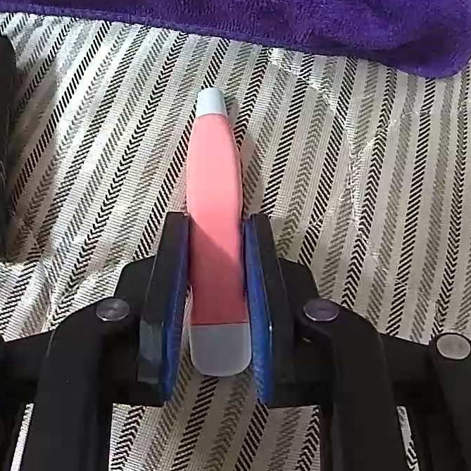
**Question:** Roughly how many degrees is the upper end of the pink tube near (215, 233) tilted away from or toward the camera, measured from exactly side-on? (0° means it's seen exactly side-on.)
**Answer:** Away by 18 deg

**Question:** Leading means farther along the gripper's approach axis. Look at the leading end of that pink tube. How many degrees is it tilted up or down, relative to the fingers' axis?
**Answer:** Up by 43 deg

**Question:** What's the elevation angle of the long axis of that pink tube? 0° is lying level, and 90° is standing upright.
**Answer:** 2 deg

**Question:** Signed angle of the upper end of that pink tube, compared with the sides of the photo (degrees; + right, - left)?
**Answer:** -2

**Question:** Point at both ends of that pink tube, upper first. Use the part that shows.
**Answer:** (211, 87) and (220, 377)

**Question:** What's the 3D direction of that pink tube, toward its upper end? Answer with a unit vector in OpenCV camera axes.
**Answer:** (-0.05, -0.96, 0.28)

